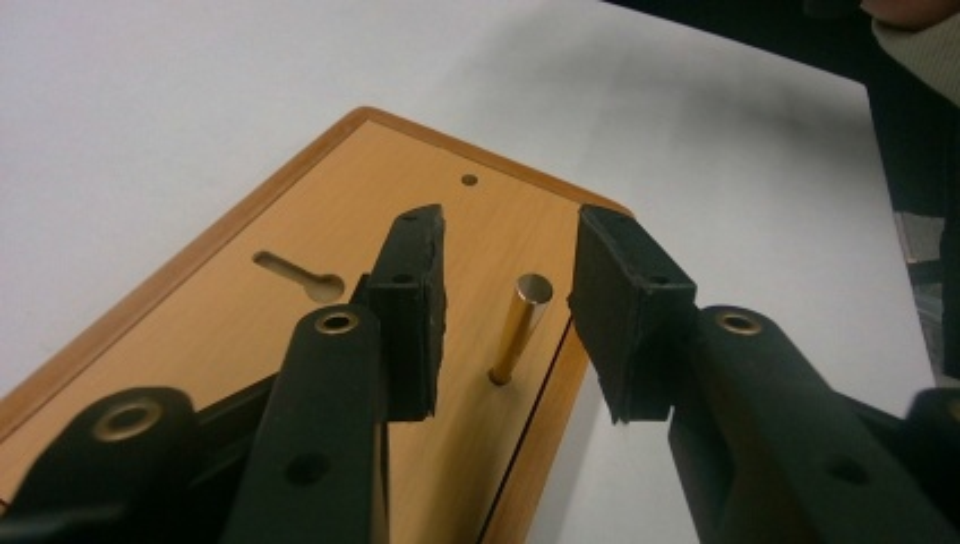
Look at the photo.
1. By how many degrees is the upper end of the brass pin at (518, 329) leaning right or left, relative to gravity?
0 deg.
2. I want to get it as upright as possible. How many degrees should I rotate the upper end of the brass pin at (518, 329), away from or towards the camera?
Turn it 3 deg towards the camera.
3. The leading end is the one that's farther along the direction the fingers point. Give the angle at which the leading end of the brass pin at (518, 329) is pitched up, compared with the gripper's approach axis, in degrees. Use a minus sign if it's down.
-60
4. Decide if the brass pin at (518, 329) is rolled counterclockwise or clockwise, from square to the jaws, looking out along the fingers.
Clockwise.
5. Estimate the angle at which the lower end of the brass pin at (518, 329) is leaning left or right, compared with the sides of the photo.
20 deg left.
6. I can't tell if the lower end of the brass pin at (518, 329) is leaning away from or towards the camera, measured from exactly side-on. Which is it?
Away.
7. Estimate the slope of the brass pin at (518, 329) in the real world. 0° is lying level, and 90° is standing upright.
87 deg.
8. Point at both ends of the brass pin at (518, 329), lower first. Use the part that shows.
(497, 384) and (538, 274)
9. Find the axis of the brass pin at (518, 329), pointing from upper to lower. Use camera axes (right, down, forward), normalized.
x=-0.16, y=0.66, z=0.73
